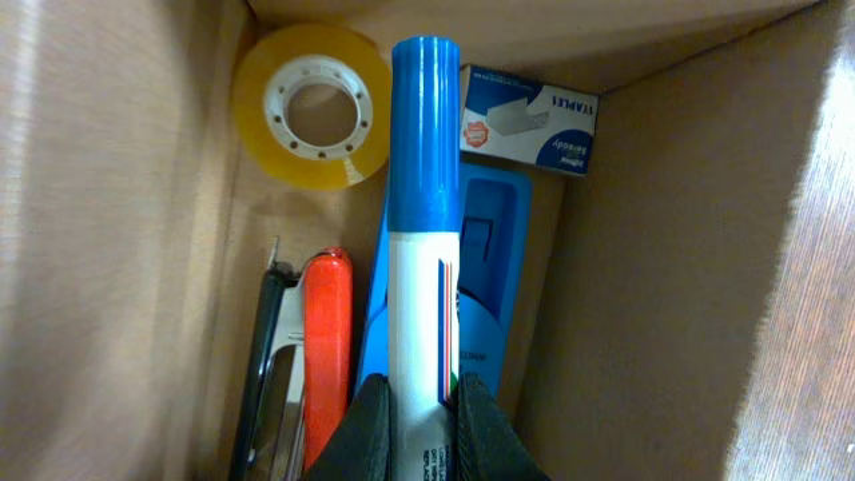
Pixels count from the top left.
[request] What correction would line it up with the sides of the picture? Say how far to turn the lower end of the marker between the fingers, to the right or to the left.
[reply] 0°
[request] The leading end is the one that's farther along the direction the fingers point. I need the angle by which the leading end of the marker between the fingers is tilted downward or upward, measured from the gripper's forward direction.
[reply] upward by 63°
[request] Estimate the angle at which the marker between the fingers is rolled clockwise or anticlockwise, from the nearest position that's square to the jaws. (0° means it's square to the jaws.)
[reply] anticlockwise by 1°
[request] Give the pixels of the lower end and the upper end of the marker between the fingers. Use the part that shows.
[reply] column 426, row 480 and column 422, row 38
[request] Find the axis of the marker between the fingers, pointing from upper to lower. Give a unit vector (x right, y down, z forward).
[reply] x=0.01, y=1.00, z=-0.02
